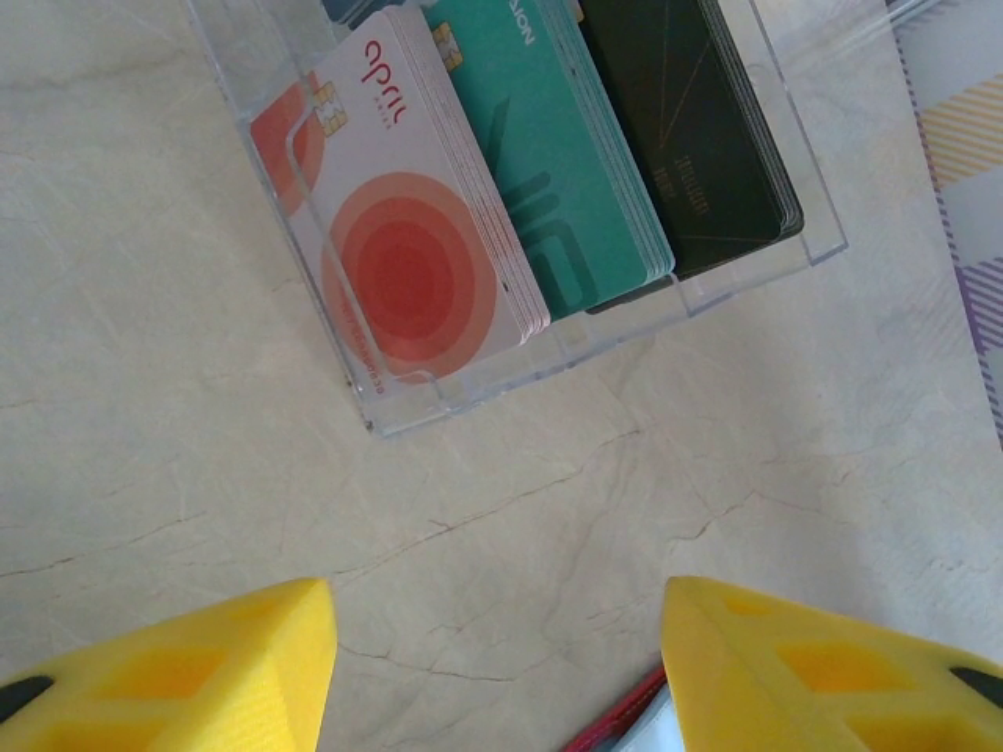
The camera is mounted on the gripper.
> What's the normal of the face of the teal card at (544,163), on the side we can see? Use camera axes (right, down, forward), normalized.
(-0.44, 0.25, -0.86)
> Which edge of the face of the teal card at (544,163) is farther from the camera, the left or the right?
left
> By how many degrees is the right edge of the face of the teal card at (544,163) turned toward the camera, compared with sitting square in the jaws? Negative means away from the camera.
27
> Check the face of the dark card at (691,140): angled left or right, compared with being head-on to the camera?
left
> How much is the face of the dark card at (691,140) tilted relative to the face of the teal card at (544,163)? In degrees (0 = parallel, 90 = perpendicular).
1 deg
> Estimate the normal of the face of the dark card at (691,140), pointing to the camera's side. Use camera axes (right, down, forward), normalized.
(-0.46, 0.24, -0.86)
